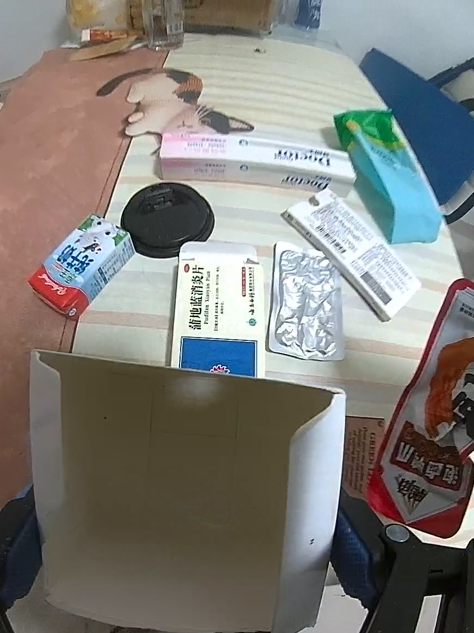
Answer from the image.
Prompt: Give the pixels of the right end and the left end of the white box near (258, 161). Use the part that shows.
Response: (355, 176) and (160, 157)

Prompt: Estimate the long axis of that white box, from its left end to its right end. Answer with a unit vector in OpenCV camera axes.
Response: (1.00, 0.06, 0.08)

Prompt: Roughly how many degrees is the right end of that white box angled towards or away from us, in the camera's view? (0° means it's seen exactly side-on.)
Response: away by 7°

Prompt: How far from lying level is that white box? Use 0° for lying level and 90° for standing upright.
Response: 1°

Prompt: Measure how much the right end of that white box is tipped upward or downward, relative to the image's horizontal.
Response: down by 6°

